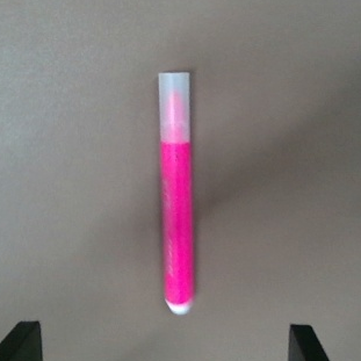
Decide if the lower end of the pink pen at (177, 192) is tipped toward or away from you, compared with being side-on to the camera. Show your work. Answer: Ends: lower (179, 314); upper (175, 72)
Axis, upper to lower (right, down, forward): (0.01, 0.97, 0.25)
Result: away
